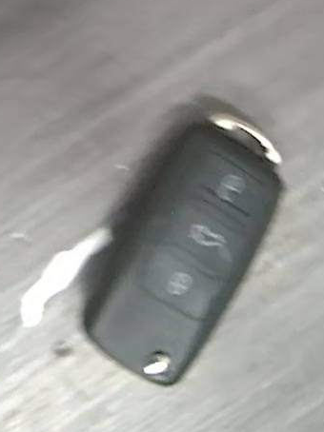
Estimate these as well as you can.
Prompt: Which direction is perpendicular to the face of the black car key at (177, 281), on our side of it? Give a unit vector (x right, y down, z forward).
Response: x=0.10, y=0.25, z=-0.96

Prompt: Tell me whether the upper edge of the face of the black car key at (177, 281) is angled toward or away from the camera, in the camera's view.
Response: toward the camera

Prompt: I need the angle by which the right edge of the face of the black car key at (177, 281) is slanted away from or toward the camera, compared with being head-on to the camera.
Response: 8 degrees away from the camera

